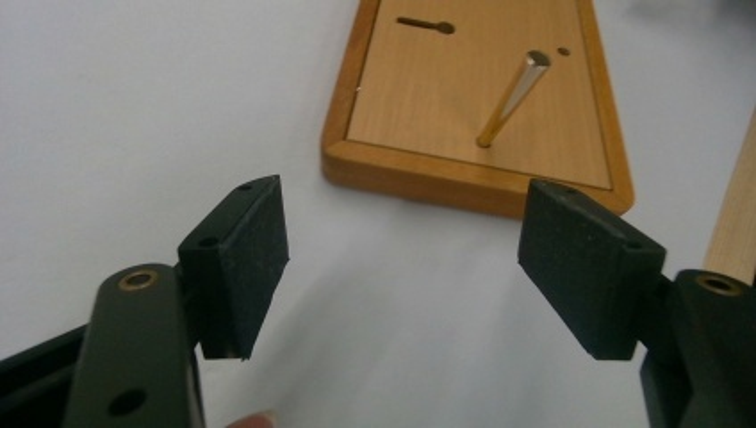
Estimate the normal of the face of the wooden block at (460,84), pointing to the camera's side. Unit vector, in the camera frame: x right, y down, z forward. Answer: x=0.10, y=-0.47, z=-0.88
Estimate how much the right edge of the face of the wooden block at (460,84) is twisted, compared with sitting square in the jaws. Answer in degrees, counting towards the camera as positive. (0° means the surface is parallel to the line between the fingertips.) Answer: -6
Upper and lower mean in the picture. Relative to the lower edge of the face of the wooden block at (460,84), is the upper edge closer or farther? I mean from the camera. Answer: Farther.
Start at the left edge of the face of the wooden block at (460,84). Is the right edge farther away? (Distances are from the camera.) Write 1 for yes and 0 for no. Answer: 1
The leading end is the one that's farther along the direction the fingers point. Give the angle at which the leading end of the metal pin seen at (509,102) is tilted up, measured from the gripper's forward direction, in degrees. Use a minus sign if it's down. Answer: -43
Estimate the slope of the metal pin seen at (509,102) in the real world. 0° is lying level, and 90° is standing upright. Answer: 85°.
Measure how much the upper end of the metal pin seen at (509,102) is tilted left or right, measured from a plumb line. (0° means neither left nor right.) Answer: Right by 5°.
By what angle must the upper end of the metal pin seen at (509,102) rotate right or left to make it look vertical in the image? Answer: Turn it left by 34°.
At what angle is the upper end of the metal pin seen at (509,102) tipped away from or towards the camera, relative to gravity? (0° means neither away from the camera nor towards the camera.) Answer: Towards the camera by 2°.
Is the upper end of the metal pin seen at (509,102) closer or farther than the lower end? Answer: Closer.
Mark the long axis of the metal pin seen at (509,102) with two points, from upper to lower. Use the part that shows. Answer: (542,53) and (480,146)
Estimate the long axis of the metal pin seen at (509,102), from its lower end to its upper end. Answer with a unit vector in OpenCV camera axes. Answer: x=0.16, y=-0.43, z=-0.89
